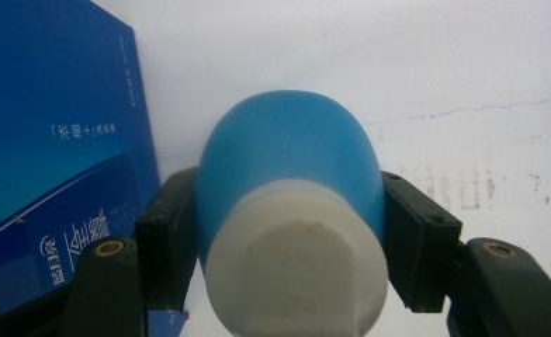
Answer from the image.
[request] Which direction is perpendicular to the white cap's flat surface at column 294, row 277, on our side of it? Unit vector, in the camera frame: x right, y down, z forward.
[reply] [0.00, 0.06, -1.00]
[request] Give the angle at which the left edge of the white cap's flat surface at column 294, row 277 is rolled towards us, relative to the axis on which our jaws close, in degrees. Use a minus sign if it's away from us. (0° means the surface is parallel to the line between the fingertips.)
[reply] -4
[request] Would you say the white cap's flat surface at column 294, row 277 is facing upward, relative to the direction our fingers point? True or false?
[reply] true
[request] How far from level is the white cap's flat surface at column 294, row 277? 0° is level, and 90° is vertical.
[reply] 7°
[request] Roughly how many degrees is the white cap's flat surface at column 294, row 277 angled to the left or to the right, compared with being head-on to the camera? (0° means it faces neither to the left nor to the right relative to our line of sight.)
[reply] 3° right
